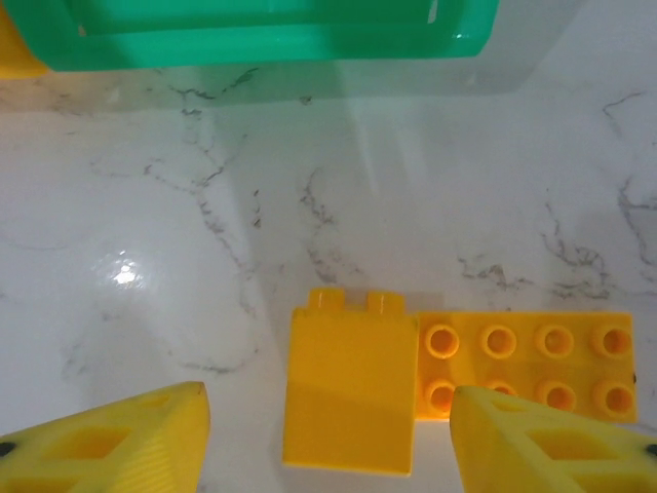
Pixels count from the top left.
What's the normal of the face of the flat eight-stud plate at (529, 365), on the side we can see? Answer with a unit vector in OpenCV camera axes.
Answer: x=-0.05, y=-0.13, z=-0.99
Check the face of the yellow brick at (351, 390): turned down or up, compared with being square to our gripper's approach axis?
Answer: Up.
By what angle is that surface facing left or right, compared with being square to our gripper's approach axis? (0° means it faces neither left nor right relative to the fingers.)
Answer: 3° left.
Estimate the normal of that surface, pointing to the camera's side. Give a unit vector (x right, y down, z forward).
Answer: x=-0.06, y=-0.08, z=-1.00
